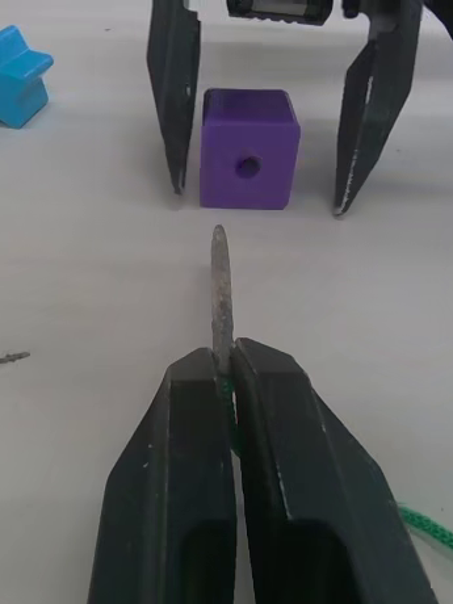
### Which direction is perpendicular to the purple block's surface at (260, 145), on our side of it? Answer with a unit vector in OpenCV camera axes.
[0.02, 0.65, -0.76]

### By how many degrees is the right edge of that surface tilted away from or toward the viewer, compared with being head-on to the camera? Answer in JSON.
{"direction": "away", "degrees": 5}

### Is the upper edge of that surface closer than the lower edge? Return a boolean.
True

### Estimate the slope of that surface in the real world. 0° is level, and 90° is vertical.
88 degrees

